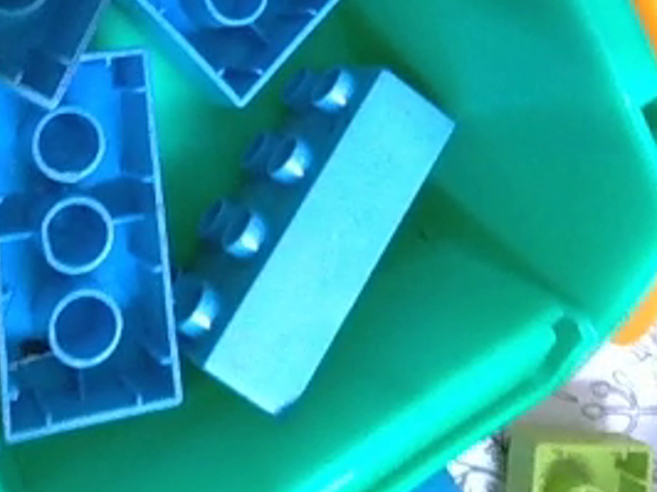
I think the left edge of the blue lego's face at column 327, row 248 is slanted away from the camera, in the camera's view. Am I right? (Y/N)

N

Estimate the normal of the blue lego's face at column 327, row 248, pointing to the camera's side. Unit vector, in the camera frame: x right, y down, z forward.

[0.43, 0.17, -0.89]

